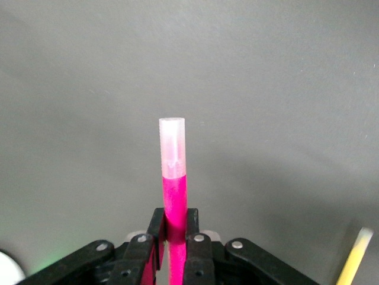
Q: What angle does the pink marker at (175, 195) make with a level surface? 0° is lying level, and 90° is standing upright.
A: 1°.
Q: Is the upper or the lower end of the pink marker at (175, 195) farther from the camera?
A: The lower end.
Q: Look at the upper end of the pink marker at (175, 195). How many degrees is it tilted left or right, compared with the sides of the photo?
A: Left by 2°.
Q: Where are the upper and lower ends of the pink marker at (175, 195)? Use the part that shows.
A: (172, 118) and (177, 284)
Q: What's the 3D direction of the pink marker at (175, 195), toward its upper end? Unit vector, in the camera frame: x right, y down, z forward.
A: x=-0.01, y=-0.98, z=-0.21
